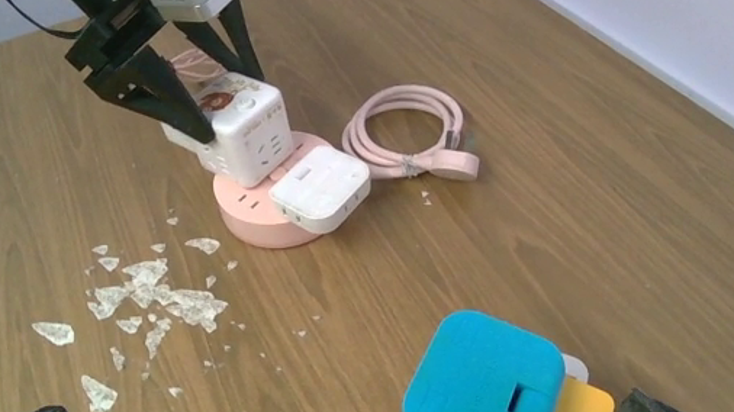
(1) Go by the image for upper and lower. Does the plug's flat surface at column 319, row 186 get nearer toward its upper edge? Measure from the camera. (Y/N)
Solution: N
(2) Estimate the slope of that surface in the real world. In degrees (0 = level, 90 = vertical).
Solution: 1 degree
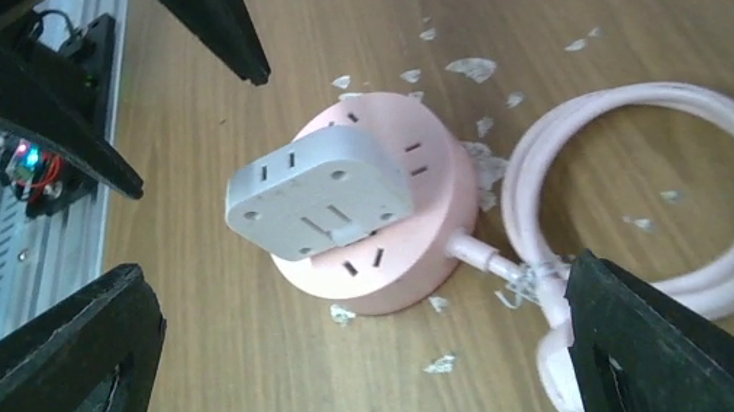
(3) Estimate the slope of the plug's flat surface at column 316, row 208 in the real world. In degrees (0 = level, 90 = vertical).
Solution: 86 degrees
